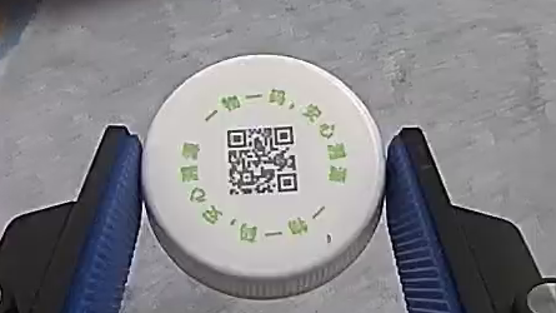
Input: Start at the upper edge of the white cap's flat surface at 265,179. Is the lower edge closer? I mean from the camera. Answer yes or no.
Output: yes
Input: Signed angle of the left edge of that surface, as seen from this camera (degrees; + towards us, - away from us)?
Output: 1
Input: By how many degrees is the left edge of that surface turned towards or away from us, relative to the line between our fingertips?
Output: 0 deg
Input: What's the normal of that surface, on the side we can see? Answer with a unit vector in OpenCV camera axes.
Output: (0.03, -0.32, -0.95)
